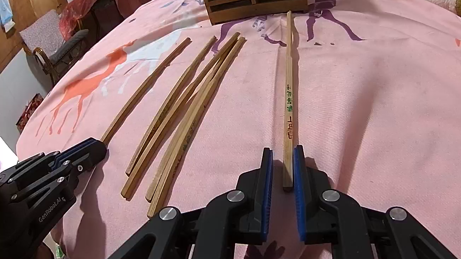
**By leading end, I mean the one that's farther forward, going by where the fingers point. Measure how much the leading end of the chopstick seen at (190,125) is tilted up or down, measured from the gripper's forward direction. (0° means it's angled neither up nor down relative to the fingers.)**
Up by 30°.

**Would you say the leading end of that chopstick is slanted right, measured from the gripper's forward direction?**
Yes.

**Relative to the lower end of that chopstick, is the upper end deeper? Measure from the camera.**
Yes.

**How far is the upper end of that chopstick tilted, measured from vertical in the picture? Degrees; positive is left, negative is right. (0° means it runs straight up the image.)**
-26

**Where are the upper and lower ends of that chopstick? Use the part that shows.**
(240,35) and (151,218)

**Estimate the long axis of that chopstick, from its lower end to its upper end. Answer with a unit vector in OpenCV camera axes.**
(0.29, -0.78, 0.55)

